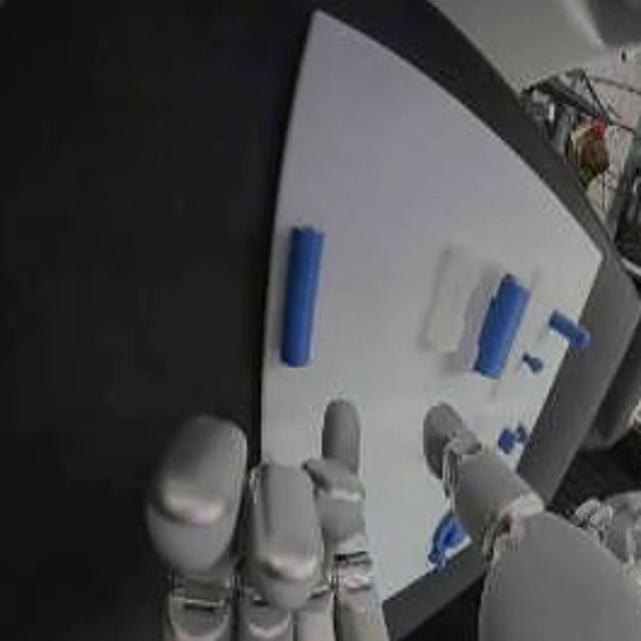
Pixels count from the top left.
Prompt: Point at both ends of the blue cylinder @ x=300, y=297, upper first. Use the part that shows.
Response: x=308, y=227 and x=294, y=366

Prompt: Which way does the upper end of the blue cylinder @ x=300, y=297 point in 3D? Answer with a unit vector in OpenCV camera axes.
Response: (0.13, -0.96, -0.26)

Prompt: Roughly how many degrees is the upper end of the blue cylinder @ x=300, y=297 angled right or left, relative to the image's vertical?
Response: right by 6°

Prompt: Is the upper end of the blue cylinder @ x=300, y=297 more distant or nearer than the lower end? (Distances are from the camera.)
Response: nearer

